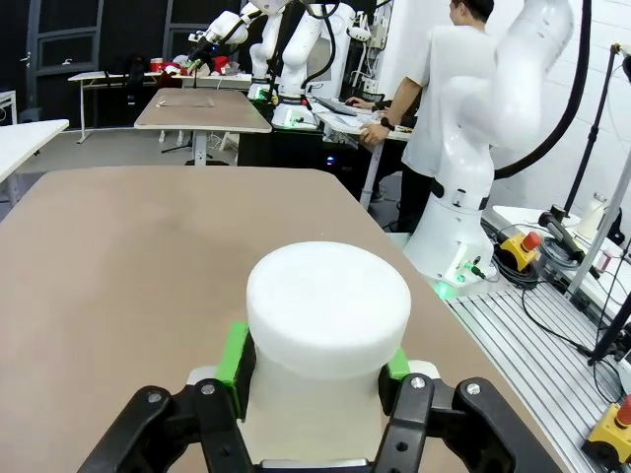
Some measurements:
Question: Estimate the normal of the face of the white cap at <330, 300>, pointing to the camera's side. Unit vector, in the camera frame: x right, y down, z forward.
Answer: x=0.06, y=-0.85, z=-0.52

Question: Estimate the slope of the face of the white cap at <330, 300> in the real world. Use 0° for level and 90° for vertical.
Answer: 6°

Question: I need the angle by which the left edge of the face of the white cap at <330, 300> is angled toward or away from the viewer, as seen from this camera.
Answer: 7° toward the viewer

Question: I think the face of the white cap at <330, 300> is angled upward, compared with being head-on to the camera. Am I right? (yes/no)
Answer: Yes

